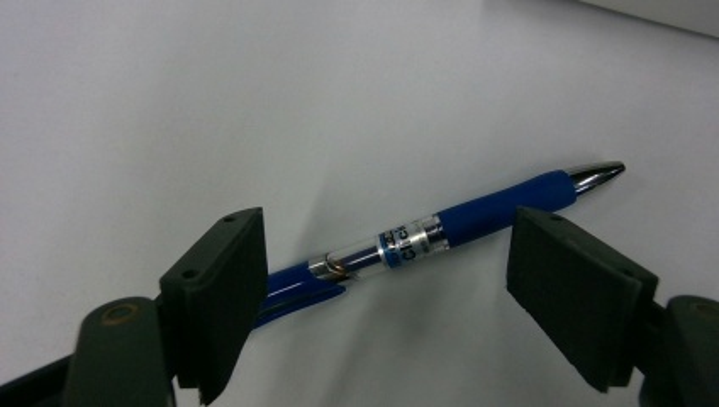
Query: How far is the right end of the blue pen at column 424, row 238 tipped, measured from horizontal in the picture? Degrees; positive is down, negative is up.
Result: -21
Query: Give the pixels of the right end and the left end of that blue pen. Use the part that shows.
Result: column 621, row 162 and column 250, row 304
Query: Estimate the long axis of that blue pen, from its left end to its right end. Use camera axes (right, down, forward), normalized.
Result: x=0.92, y=-0.37, z=-0.15
